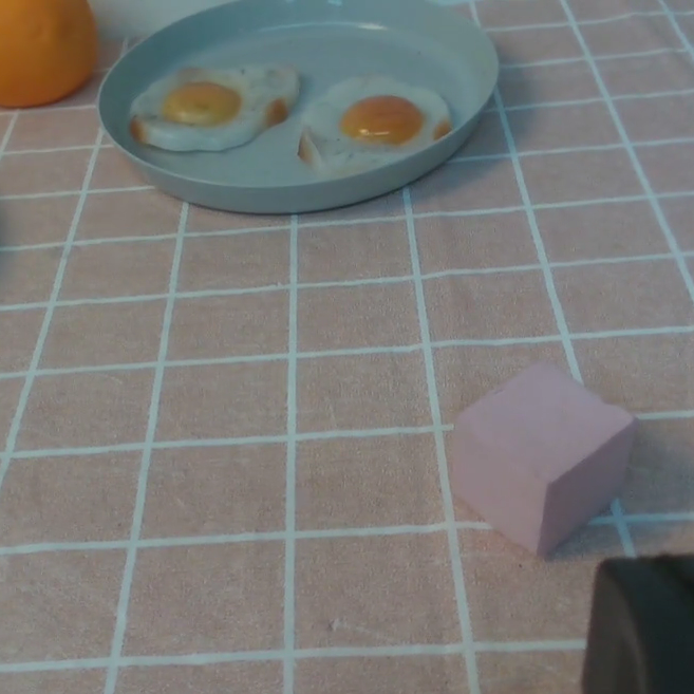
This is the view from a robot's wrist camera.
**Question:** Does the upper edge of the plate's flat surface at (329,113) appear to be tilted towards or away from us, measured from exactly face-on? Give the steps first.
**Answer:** Normal (right, down, forward): (-0.06, -0.74, -0.67)
Result: away

